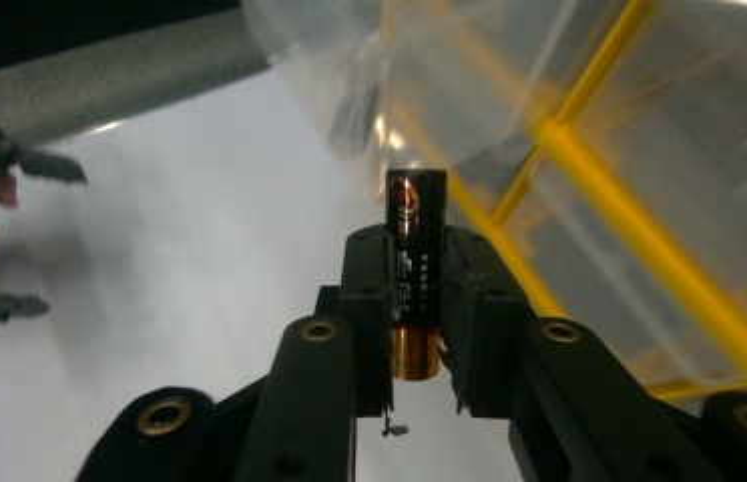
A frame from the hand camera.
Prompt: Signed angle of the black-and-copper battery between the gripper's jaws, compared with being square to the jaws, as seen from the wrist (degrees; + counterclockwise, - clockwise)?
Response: 2

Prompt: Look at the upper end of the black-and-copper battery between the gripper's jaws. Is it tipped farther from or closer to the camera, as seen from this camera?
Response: Closer

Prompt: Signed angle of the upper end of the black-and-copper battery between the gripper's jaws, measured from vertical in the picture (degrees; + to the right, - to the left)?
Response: 0

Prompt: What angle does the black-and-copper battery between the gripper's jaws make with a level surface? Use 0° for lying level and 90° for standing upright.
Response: 35 degrees

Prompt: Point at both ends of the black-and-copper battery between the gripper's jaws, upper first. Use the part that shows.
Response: (417, 170) and (418, 380)

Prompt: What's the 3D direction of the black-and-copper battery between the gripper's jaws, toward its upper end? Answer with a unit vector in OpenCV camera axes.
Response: (-0.02, -0.98, -0.17)

